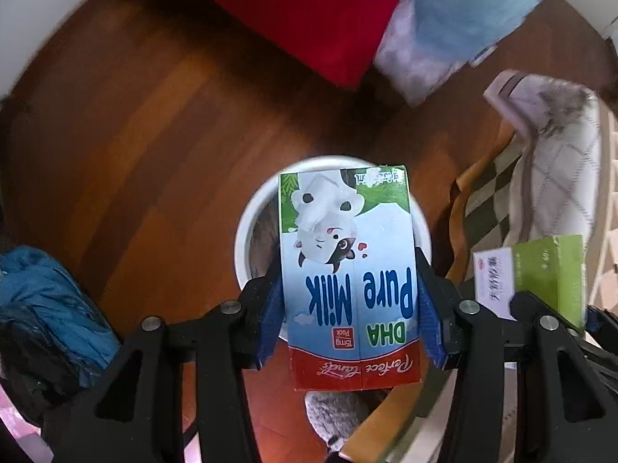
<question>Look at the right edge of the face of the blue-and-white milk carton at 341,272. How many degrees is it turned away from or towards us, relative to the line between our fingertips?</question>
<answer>0 degrees</answer>
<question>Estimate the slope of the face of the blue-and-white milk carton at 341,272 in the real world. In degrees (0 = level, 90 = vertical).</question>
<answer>11 degrees</answer>
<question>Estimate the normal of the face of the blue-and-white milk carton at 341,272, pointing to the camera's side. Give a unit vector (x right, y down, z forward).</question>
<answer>(-0.13, -0.01, -0.99)</answer>
